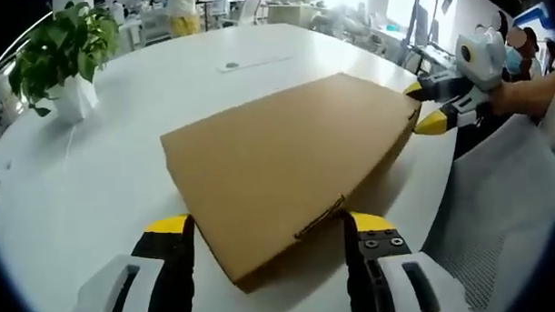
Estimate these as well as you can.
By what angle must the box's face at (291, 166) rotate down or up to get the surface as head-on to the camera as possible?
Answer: Turn it down by 45°
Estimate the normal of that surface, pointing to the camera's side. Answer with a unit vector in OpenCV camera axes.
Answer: (-0.02, -0.74, -0.67)
